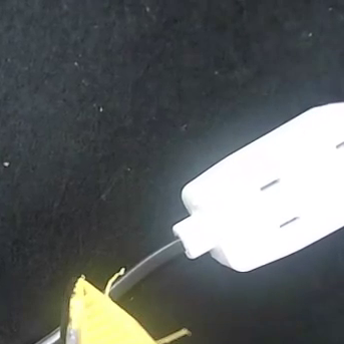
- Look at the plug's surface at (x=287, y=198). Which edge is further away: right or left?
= right
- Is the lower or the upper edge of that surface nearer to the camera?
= upper
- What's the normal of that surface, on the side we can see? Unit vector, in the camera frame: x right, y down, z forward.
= (0.31, 0.08, -0.95)
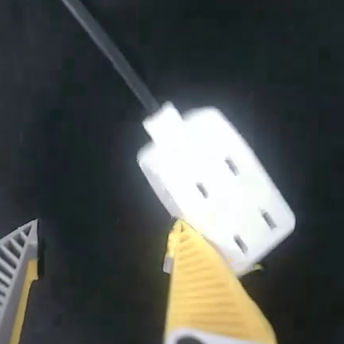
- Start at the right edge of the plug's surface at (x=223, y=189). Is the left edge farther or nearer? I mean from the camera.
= nearer
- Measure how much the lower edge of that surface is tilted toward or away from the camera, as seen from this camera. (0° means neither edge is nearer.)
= away by 4°
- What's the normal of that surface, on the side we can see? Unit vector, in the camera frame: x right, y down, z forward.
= (0.26, 0.03, -0.97)
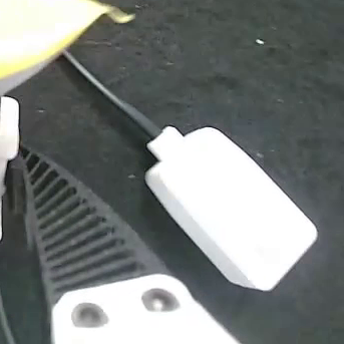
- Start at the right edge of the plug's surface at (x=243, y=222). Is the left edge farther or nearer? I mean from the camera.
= nearer
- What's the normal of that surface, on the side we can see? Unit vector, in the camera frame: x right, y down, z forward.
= (0.38, -0.15, -0.91)
